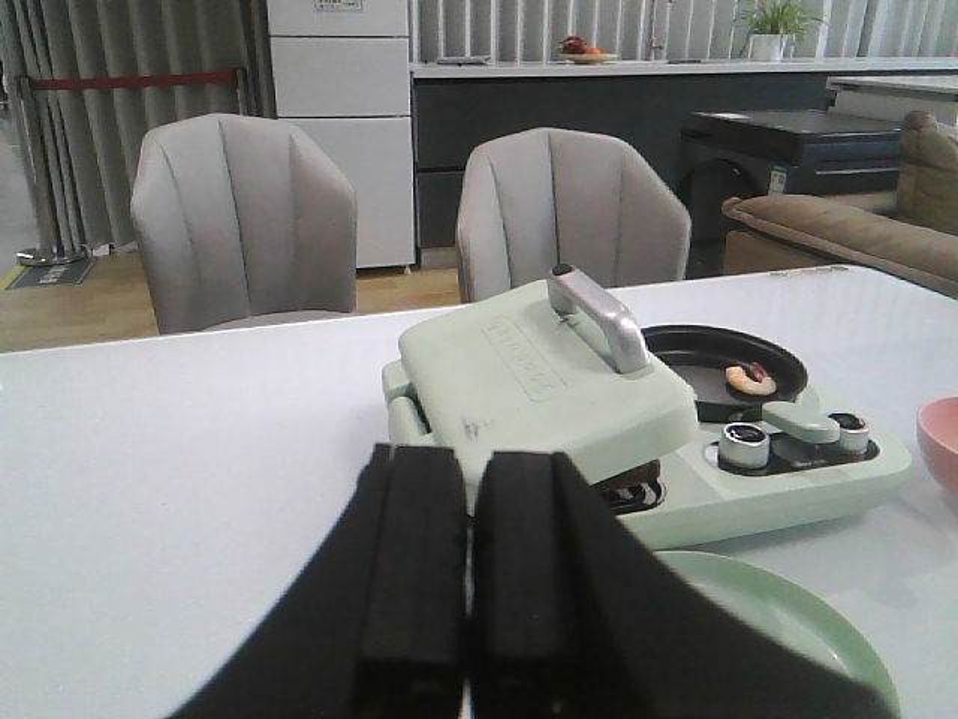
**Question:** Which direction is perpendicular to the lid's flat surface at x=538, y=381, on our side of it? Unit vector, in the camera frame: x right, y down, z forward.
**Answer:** [-0.27, -0.83, -0.49]

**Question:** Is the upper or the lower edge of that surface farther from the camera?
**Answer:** upper

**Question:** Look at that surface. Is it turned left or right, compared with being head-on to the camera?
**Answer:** left

